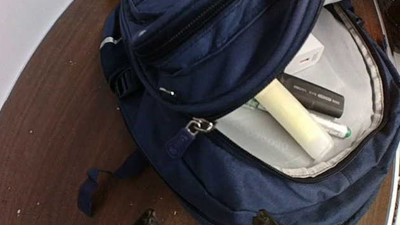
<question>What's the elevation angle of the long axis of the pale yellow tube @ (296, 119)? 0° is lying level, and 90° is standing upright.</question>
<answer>8°.</answer>
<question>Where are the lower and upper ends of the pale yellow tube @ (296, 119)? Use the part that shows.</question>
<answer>(327, 153) and (264, 87)</answer>
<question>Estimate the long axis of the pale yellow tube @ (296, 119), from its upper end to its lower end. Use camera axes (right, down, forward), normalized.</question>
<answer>x=0.68, y=0.71, z=-0.20</answer>
